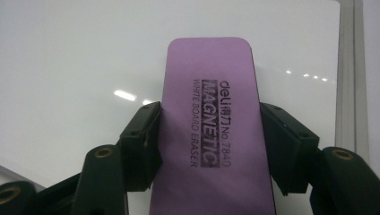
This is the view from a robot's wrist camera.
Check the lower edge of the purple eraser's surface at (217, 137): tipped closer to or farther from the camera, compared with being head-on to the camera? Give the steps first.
Normal (right, down, forward): [-0.04, -0.43, -0.90]
Result: Closer.

